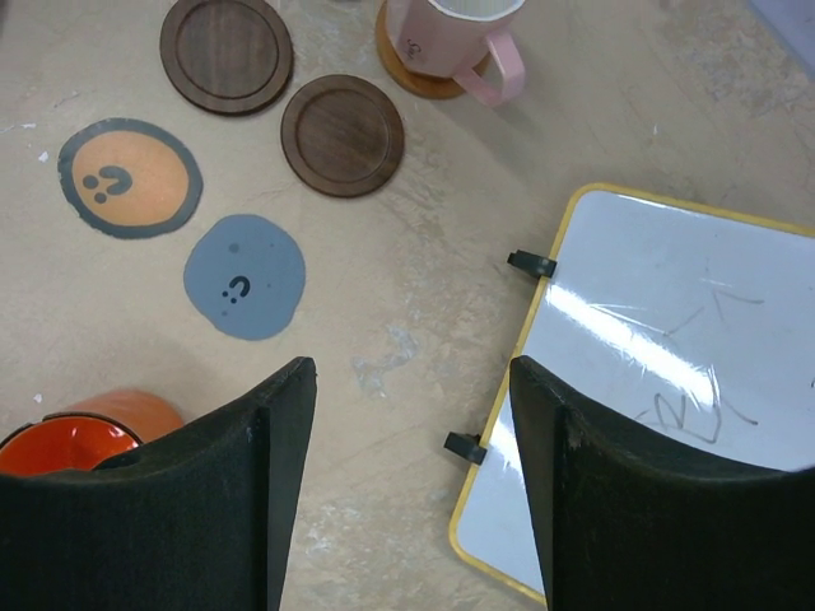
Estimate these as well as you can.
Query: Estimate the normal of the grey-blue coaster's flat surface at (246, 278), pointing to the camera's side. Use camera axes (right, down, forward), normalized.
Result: x=0.17, y=0.03, z=-0.99
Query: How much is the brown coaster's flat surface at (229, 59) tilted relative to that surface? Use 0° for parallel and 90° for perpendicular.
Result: 1°
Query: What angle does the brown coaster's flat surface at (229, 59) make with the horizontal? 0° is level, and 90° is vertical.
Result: 1°
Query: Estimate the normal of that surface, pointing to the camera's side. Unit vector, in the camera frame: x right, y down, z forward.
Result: x=0.16, y=0.01, z=-0.99
